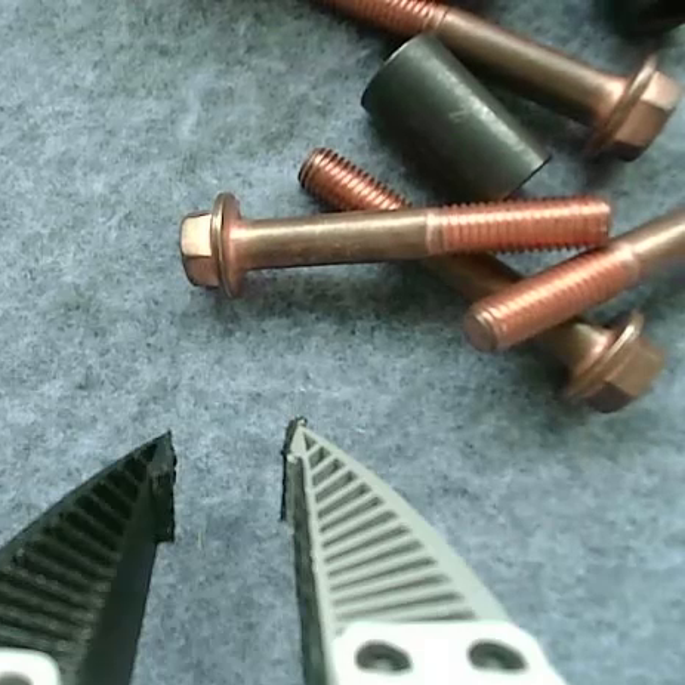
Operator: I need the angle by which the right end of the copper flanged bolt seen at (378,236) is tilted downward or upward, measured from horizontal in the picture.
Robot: upward by 4 deg
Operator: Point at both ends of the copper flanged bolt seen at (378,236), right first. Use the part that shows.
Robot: (610,218) and (181,252)
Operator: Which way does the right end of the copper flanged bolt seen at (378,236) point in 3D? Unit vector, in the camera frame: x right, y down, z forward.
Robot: (1.00, -0.04, -0.04)
